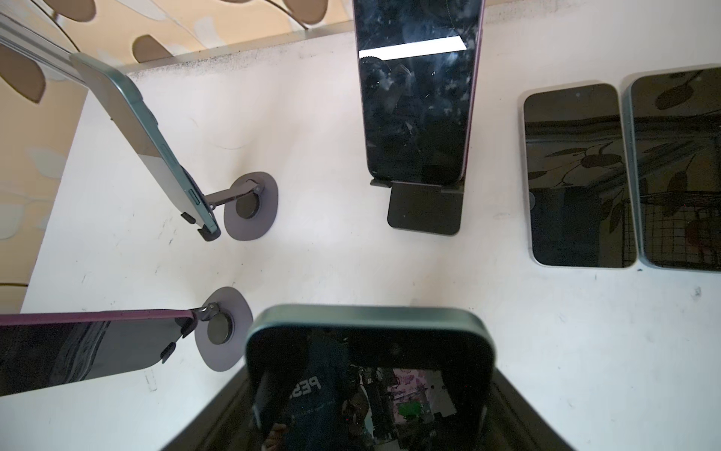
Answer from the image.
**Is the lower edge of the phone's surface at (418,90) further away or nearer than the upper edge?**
further away

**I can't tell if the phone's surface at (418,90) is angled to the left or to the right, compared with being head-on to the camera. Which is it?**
to the left

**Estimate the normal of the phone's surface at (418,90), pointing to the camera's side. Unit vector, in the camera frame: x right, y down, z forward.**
[-0.36, 0.58, -0.73]

